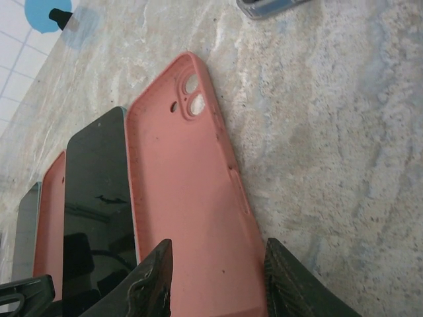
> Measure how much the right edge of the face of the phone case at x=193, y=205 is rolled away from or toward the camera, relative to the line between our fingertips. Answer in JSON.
{"direction": "toward", "degrees": 38}
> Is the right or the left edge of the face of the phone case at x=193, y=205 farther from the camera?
left
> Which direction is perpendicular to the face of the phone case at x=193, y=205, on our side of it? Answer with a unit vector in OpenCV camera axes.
[-0.64, -0.23, -0.73]
